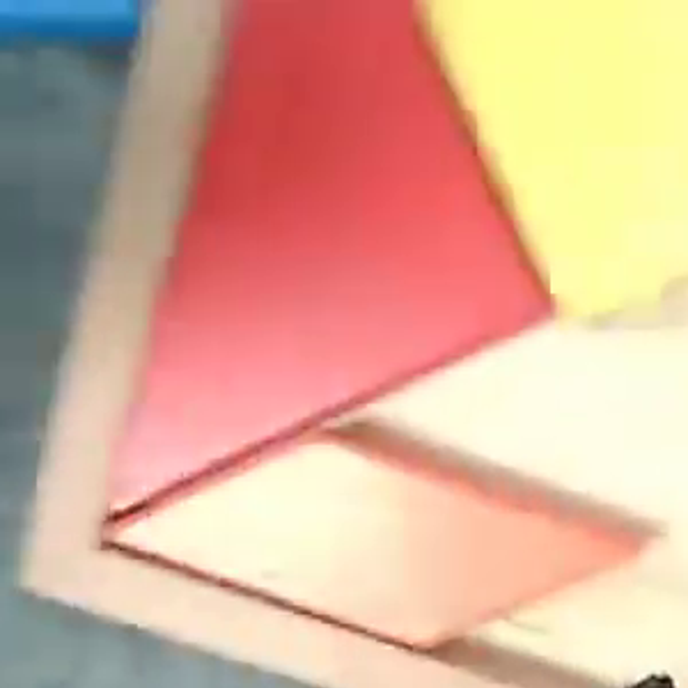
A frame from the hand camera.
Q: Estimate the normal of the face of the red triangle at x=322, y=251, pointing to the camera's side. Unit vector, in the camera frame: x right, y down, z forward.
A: [-0.34, 0.04, -0.94]
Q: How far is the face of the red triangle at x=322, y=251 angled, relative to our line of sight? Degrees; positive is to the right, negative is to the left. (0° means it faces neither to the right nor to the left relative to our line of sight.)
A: -21
